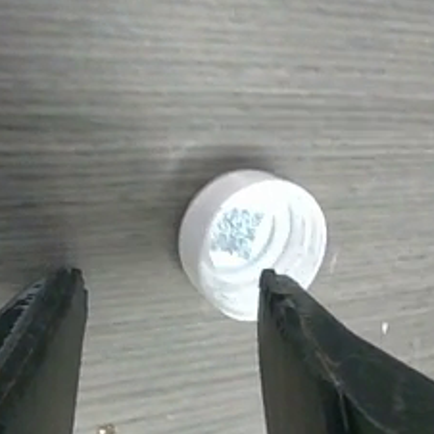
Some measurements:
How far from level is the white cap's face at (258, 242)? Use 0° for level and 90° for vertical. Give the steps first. Normal (right, down, forward): [0.45, 0.40, -0.79]
Up: [0.47, 0.41, -0.79]
Result: 1 degree.
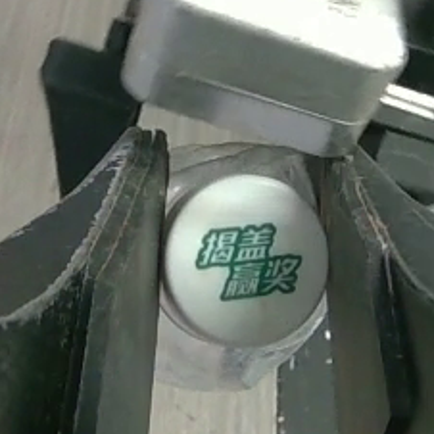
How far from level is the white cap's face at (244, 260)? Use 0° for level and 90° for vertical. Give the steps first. Normal (right, down, forward): [0.15, 0.00, -0.99]
Up: [0.35, -0.36, -0.87]
Result: 25 degrees.
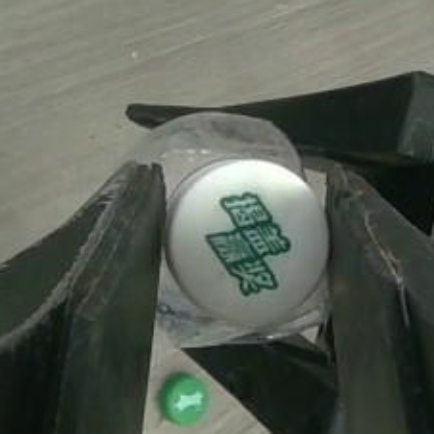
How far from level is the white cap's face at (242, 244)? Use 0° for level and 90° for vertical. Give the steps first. Normal (right, down, forward): [0.00, 0.09, -1.00]
Up: [0.52, -0.03, -0.86]
Result: 32 degrees.
